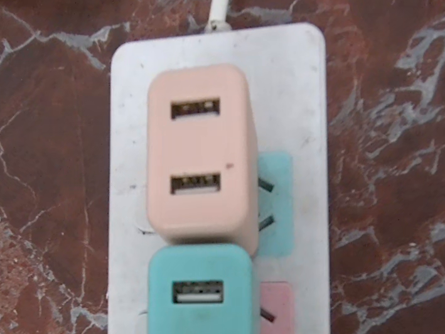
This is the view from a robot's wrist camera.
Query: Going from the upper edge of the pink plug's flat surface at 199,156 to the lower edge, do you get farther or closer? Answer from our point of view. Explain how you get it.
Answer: Normal (right, down, forward): x=-0.15, y=-0.36, z=-0.92
Result: Closer
